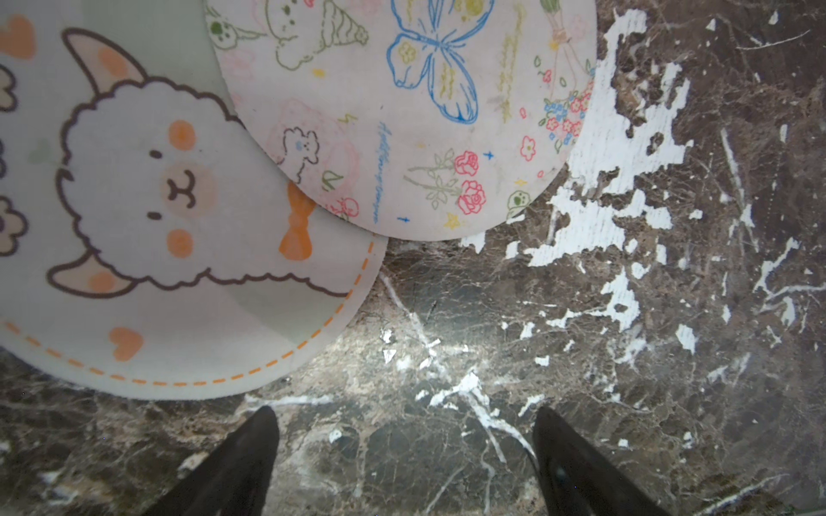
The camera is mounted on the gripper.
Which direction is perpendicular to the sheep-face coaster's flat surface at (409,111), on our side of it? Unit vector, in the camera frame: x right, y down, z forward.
x=0.27, y=0.16, z=-0.95
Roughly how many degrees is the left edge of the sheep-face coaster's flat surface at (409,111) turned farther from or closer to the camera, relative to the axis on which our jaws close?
Closer by 15°.
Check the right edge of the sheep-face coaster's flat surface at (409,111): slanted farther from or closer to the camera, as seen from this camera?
Farther.
